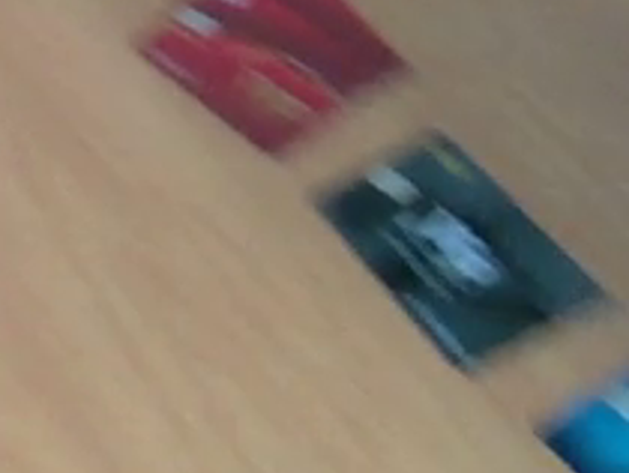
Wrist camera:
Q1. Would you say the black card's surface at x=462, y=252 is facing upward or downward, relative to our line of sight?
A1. Up.

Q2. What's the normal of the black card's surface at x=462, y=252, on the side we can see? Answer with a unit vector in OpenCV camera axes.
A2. [-0.01, -0.46, -0.89]

